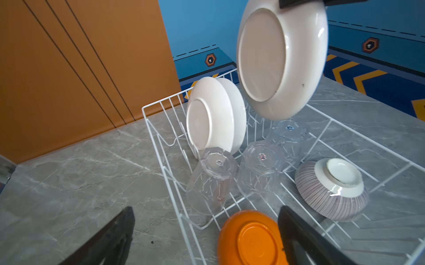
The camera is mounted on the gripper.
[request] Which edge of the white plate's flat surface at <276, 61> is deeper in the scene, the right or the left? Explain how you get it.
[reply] Normal (right, down, forward): [-0.92, 0.23, -0.30]
Result: Left.
